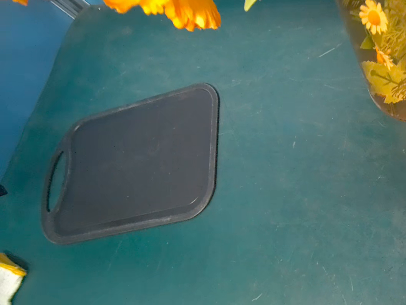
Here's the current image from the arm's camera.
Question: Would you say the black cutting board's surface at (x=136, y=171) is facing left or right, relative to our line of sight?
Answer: Left

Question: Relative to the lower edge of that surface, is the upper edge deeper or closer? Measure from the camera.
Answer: Deeper

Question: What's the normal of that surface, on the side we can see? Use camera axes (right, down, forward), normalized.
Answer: x=-0.64, y=-0.44, z=-0.63

